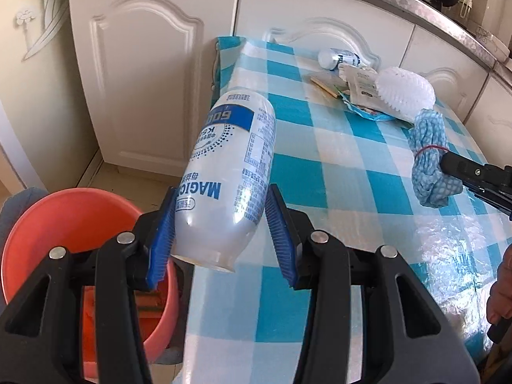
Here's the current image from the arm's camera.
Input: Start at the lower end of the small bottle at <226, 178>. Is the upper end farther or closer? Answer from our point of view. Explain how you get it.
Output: Ends: upper <246, 89>; lower <205, 267>
Axis, lower to upper (right, down, forward): (0.14, -0.92, 0.37)
Result: farther
